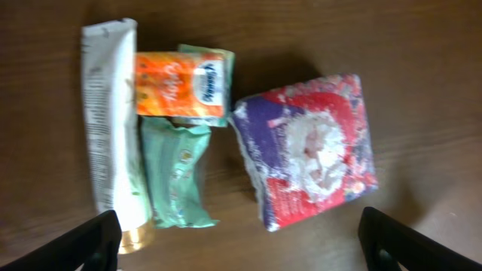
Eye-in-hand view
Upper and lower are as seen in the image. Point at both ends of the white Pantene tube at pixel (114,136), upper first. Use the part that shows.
(97,16) and (131,251)
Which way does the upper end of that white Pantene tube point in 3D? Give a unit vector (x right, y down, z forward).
(-0.06, -0.99, -0.15)
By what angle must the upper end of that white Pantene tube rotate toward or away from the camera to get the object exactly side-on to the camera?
turn it away from the camera by 7°
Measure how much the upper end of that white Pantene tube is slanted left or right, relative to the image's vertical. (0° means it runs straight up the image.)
left by 8°
